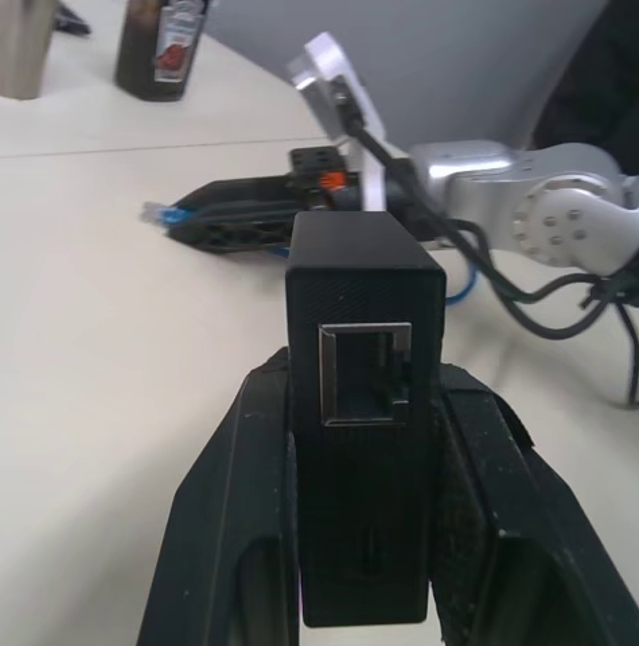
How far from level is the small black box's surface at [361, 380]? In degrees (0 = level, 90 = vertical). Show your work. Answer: Normal (right, down, forward): x=0.02, y=0.11, z=-0.99
Up: x=0.40, y=-0.75, z=-0.52
Result: 64 degrees.
